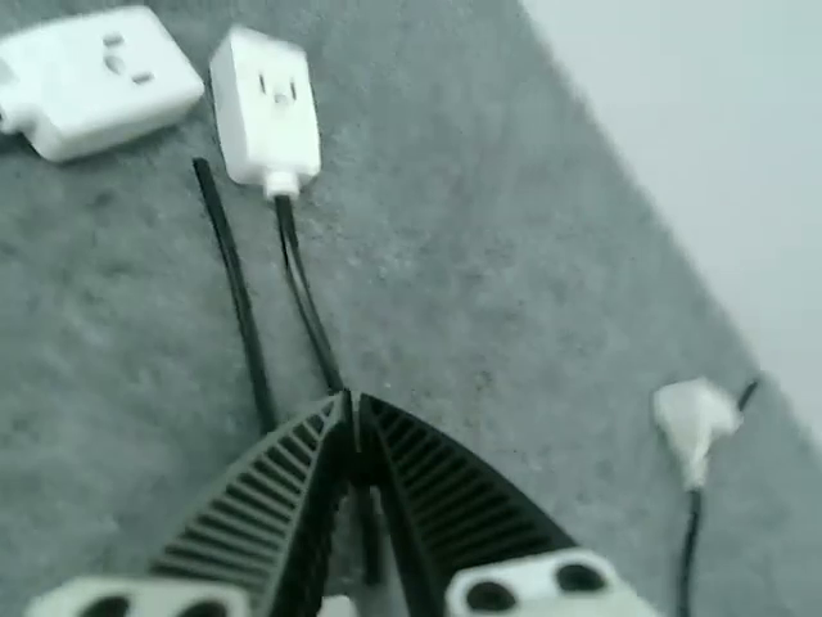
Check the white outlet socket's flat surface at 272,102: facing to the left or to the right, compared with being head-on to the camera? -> To the right.
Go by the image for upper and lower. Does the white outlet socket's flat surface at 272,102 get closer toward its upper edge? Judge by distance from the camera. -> No.
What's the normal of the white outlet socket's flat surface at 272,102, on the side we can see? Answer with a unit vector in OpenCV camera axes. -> x=0.64, y=-0.26, z=-0.72
